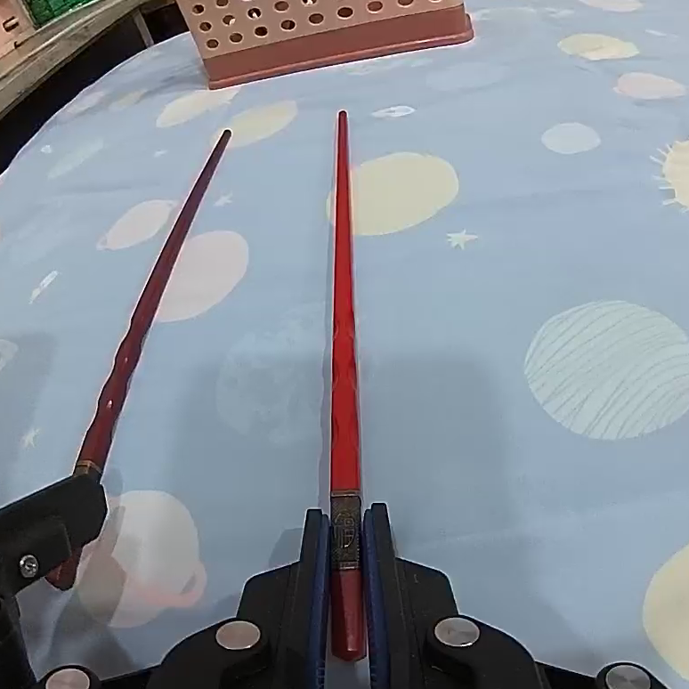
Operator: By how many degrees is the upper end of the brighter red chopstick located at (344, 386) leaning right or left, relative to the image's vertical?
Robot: left by 1 degree
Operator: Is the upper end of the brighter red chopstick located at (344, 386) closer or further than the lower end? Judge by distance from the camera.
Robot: further
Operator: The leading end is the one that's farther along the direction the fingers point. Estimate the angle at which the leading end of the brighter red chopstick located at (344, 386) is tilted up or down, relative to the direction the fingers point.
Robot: up by 38 degrees
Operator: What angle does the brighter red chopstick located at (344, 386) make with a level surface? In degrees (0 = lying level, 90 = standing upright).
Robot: 1 degree
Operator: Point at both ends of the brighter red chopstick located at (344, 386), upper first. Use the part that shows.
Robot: (342, 110) and (347, 661)
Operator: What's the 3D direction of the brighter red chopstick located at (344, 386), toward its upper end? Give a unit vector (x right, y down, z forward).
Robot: x=-0.01, y=-0.75, z=0.66
